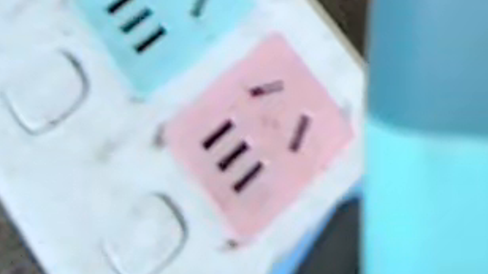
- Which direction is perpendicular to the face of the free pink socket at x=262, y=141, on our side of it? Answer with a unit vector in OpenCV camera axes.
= (-0.09, -0.23, -0.97)
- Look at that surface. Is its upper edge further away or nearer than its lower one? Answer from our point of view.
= Further away.
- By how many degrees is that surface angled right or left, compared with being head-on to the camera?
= Left by 5 degrees.
